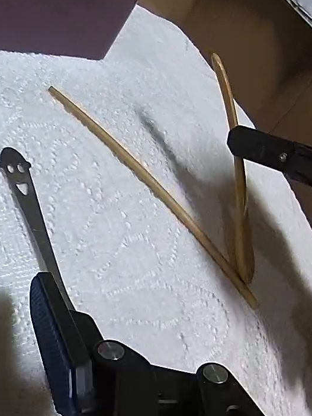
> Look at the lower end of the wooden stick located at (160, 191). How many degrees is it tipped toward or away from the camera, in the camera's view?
5° away
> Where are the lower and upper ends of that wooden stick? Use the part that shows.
(257, 306) and (49, 87)
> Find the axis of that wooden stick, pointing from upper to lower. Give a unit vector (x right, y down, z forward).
[0.70, 0.71, 0.10]
